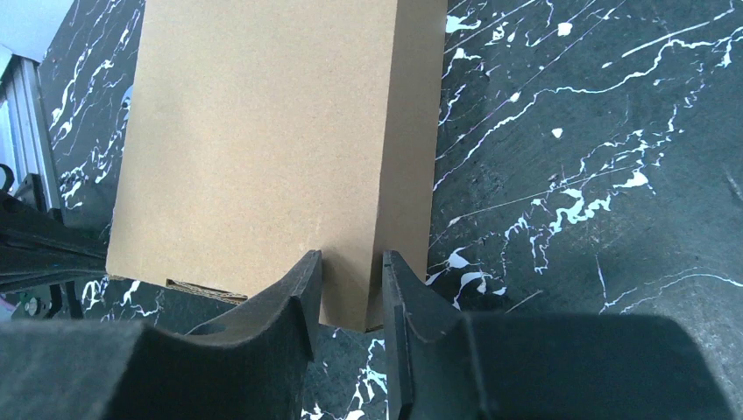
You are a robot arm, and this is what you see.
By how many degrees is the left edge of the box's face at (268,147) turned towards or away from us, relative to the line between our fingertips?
away from us by 29 deg

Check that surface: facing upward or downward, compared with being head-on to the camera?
upward

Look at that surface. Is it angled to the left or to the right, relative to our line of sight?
to the left

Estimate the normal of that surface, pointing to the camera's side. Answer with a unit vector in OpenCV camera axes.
(-0.47, -0.11, -0.88)

